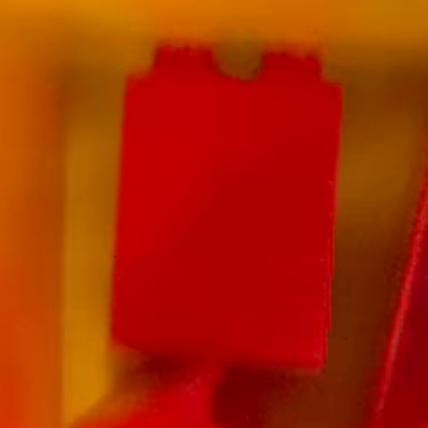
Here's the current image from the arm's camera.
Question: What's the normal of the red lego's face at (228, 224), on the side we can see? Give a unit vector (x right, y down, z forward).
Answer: (0.00, -0.09, -1.00)

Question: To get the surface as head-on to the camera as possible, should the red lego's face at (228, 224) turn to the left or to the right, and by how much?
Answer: Turn it left by 1 degree.

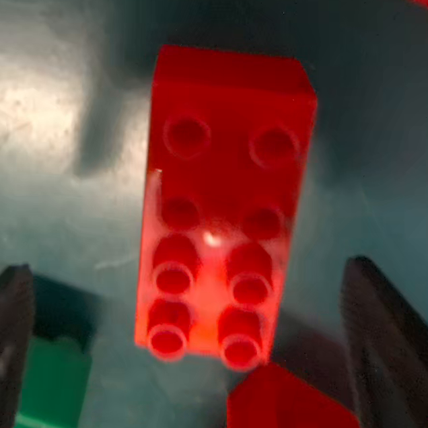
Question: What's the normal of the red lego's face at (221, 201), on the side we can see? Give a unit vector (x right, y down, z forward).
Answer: (0.03, 0.58, -0.82)

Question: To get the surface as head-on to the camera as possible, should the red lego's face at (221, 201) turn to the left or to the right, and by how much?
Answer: Turn it left by 3 degrees.

